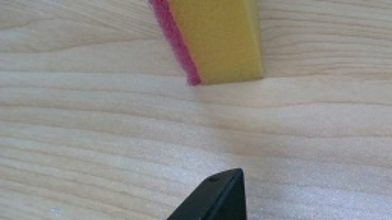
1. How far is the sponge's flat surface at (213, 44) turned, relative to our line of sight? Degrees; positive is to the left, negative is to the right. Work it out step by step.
Normal (right, down, forward): x=-0.04, y=0.77, z=-0.63
Result: 2
